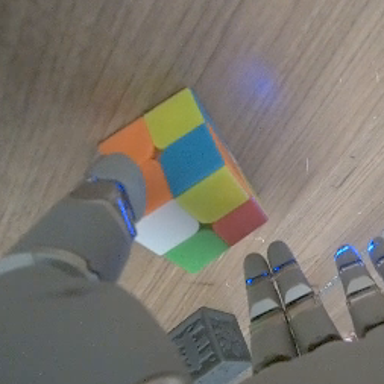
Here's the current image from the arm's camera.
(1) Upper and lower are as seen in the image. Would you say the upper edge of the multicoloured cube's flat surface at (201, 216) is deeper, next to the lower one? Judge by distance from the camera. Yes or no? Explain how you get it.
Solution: Normal (right, down, forward): (0.27, 0.66, -0.70)
Result: no
